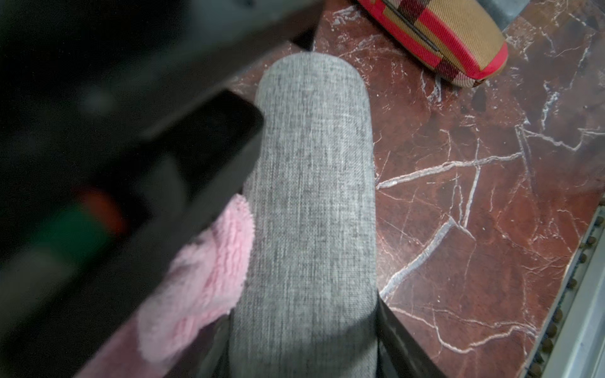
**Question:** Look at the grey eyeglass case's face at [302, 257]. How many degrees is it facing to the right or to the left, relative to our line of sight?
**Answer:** Left by 2°

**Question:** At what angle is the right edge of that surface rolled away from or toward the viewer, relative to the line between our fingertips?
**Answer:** Toward by 2°

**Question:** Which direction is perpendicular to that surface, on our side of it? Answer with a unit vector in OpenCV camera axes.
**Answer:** [-0.03, -0.17, -0.98]

